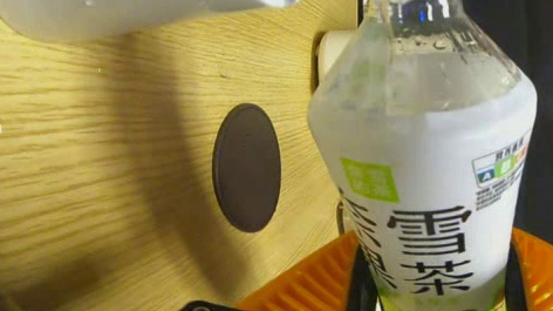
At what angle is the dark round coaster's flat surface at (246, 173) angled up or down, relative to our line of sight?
Down by 5 deg

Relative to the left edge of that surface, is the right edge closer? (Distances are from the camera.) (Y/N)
N

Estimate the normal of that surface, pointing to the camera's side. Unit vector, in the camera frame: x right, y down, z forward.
[0.87, 0.02, -0.49]

